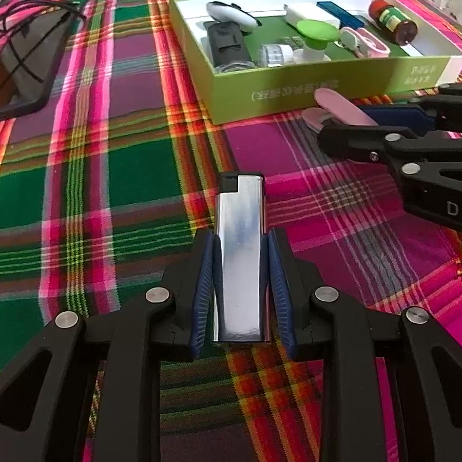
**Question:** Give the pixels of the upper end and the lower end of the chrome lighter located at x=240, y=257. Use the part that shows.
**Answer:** x=239, y=171 and x=240, y=343

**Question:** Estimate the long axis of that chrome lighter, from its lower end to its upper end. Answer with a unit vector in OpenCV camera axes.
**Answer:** (0.01, -0.94, 0.35)

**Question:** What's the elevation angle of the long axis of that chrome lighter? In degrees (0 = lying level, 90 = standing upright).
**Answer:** 4°.

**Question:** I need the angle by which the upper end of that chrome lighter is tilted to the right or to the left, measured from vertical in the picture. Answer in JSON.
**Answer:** {"direction": "none", "degrees": 0}

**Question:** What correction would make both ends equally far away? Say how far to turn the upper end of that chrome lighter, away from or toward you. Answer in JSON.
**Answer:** {"turn": "toward", "degrees": 17}

